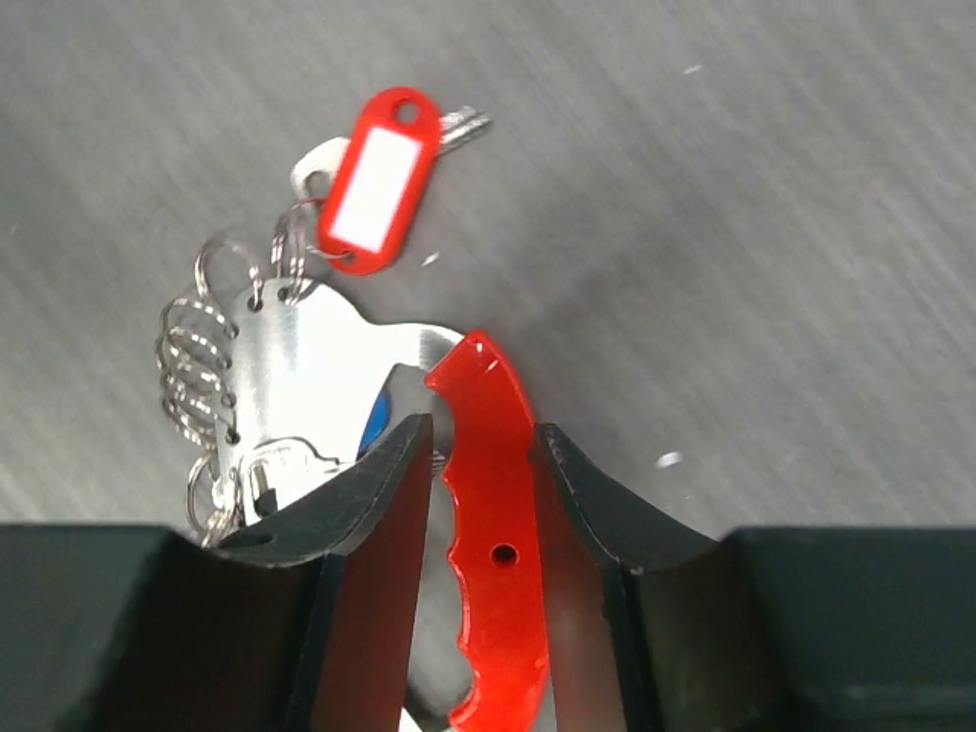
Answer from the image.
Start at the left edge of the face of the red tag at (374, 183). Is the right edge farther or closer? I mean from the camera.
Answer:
closer
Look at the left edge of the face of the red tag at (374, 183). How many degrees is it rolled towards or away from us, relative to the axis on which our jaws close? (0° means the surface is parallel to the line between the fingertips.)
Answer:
6 deg away
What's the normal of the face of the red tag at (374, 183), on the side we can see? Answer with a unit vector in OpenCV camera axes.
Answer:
(-0.10, 0.05, -0.99)
